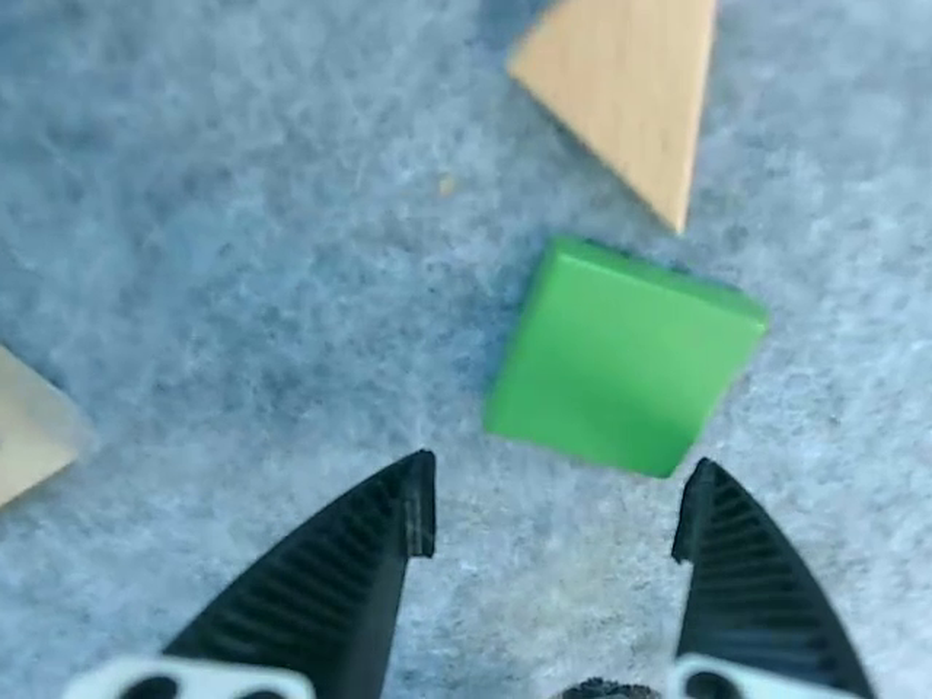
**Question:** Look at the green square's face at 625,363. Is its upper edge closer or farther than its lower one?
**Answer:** Closer.

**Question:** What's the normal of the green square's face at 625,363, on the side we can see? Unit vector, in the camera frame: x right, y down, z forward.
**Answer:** x=-0.06, y=0.52, z=-0.85

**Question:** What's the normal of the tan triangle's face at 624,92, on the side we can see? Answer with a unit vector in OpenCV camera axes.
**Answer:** x=-0.13, y=0.64, z=-0.75

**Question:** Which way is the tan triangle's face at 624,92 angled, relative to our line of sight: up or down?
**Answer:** Down.

